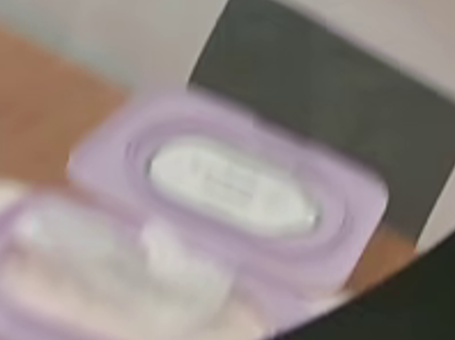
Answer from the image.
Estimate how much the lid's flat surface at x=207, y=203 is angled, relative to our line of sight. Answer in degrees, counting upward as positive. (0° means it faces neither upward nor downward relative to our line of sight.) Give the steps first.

Normal (right, down, forward): (0.27, -0.68, -0.68)
Result: 43

